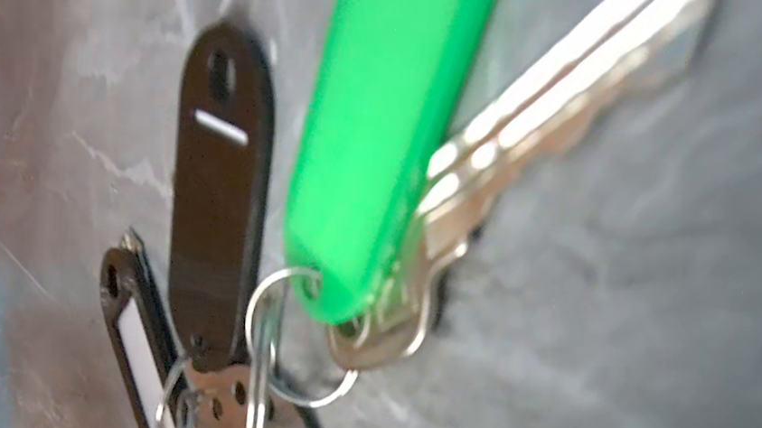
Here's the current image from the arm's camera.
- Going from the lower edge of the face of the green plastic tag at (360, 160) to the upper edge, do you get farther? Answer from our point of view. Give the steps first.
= Normal (right, down, forward): (-0.73, -0.08, -0.68)
Result: Yes
